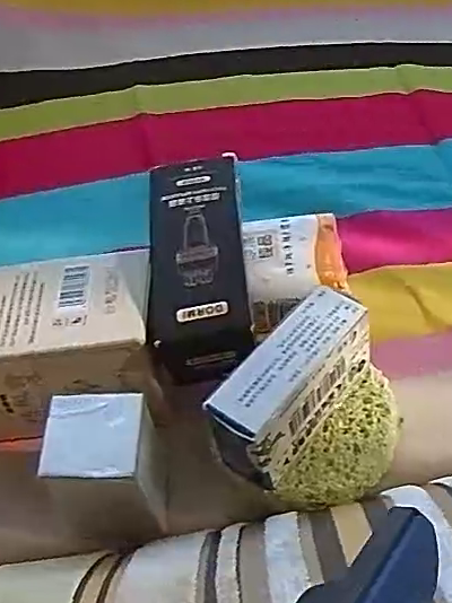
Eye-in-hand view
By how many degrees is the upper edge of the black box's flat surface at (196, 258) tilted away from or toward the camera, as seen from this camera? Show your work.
Normal (right, down, forward): x=-0.12, y=-0.49, z=-0.86
Result: away from the camera by 34 deg
